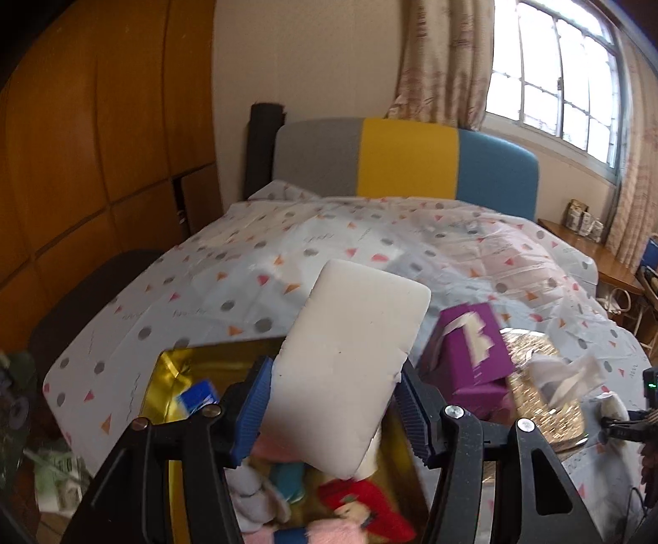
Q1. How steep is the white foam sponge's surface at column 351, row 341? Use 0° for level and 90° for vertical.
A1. 25°

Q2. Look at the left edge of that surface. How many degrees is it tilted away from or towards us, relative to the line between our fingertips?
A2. 10° away

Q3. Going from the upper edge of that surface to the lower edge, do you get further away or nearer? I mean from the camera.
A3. nearer

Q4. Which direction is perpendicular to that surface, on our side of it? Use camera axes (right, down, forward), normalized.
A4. [-0.16, -0.53, -0.83]

